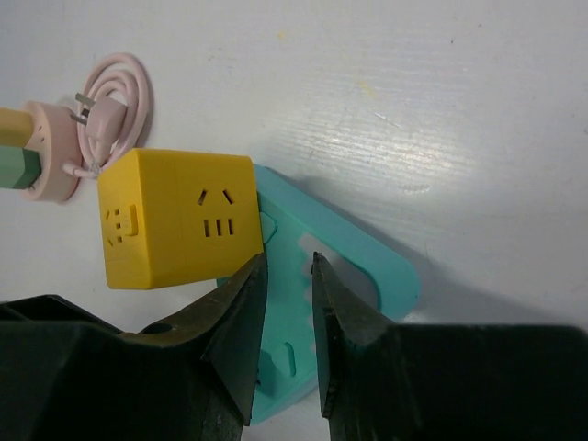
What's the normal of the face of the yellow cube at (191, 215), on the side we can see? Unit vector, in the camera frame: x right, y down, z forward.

(0.64, 0.01, -0.77)

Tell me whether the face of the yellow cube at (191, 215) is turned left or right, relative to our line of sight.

right

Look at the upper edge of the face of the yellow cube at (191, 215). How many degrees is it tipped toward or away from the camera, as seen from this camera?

0°

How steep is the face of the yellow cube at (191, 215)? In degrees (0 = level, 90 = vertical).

74°

